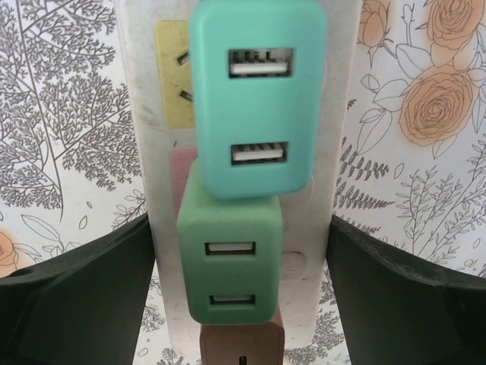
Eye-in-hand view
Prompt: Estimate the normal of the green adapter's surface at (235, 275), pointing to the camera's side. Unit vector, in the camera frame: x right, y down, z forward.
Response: x=0.01, y=0.48, z=-0.88

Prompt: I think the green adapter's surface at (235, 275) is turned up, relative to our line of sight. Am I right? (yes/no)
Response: no

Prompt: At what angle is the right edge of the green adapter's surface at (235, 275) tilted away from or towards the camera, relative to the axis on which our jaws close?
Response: away by 1 deg

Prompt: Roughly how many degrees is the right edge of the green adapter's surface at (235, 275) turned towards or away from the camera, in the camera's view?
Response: 0 deg

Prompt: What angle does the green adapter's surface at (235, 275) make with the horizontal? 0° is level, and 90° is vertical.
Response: 7 deg

